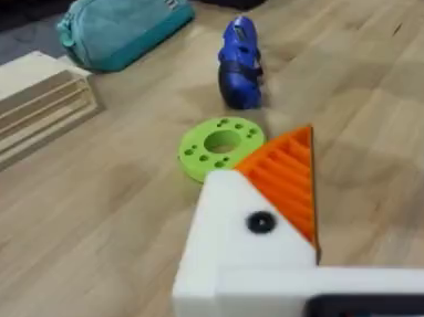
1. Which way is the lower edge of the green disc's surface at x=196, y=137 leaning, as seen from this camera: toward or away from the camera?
Toward the camera.
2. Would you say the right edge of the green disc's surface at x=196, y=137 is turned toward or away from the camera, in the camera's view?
Toward the camera.
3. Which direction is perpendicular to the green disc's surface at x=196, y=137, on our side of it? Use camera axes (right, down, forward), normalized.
x=-0.18, y=-0.74, z=-0.65
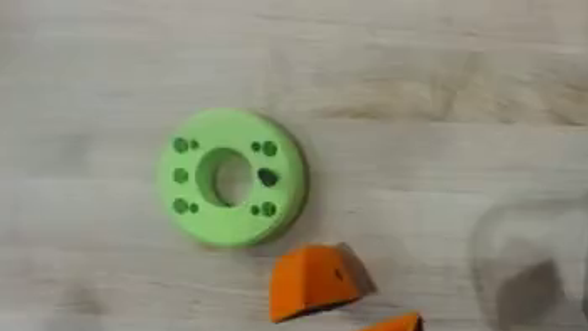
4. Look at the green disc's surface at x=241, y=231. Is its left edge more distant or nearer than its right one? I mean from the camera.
More distant.
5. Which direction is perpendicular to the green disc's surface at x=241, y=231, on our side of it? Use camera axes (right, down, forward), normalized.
x=-0.40, y=-0.12, z=-0.91
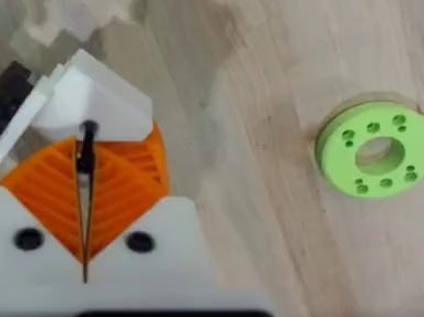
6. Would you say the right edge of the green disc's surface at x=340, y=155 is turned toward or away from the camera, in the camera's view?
Away from the camera.
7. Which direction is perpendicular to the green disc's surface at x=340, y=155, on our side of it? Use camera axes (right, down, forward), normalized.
x=0.13, y=0.44, z=-0.89
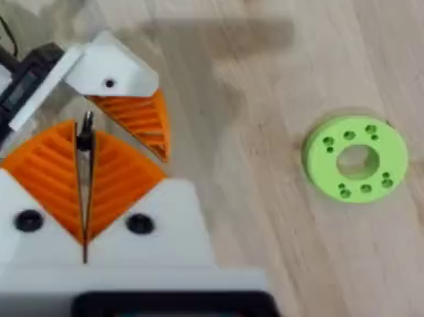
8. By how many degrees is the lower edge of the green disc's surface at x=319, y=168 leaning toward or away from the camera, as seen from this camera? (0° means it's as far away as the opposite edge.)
Away from the camera by 18°.
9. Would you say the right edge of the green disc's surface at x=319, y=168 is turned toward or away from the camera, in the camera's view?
Away from the camera.
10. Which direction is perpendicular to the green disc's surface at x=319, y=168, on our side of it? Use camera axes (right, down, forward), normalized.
x=0.12, y=0.29, z=-0.95
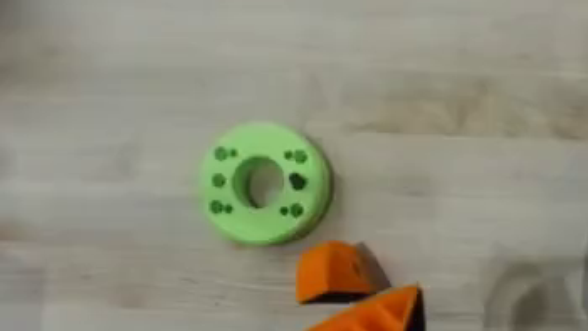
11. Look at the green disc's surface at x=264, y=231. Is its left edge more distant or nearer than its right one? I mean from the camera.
More distant.
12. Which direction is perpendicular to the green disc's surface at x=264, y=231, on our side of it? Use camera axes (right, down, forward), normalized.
x=-0.40, y=-0.22, z=-0.89
